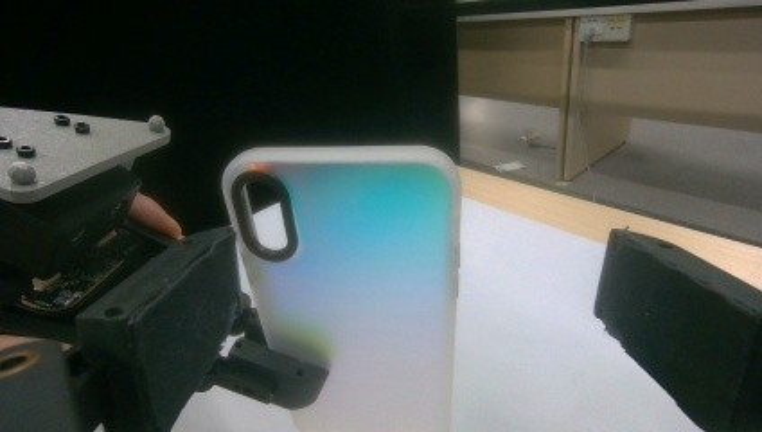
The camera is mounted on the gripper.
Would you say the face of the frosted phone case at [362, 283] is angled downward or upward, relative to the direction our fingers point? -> down
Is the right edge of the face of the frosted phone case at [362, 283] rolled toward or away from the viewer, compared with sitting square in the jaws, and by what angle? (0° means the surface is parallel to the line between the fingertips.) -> 5 deg toward
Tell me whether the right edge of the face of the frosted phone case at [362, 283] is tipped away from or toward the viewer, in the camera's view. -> toward
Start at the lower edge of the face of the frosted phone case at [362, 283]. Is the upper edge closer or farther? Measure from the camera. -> closer
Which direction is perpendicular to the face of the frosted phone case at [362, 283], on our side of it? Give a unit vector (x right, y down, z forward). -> x=-0.08, y=0.49, z=-0.87
